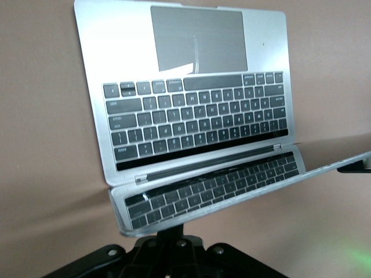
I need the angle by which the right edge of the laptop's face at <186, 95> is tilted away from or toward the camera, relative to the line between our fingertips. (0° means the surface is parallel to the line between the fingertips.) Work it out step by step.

Normal (right, down, forward): x=0.38, y=0.06, z=-0.92
Line between the fingertips: x=1.00, y=-0.02, z=-0.01
Result: 23° away

